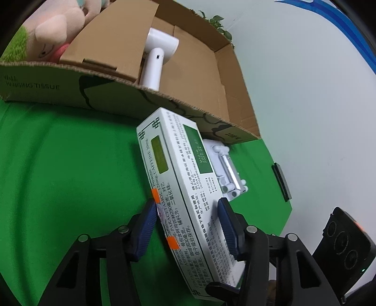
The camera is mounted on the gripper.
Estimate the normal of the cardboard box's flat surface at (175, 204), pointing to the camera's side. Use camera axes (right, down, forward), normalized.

x=-0.50, y=-0.08, z=-0.86

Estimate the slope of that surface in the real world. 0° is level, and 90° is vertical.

75°

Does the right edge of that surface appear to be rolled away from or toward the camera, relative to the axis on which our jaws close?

toward

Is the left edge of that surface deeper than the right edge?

yep

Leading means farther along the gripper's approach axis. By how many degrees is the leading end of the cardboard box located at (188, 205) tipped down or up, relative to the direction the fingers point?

60° up

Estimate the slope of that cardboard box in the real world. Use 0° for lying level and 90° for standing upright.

4°

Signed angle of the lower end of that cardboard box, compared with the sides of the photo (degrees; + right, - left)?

16

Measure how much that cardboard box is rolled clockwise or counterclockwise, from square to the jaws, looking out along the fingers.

18° counterclockwise

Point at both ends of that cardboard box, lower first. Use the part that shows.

(217, 299) and (162, 107)

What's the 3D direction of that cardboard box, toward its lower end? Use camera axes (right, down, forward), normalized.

x=0.27, y=0.92, z=-0.29

